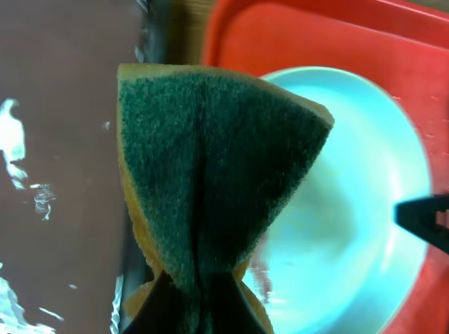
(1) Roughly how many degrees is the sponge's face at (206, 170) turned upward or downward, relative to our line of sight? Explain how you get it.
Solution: Normal (right, down, forward): x=0.22, y=-0.10, z=-0.97
Result: up by 5 degrees
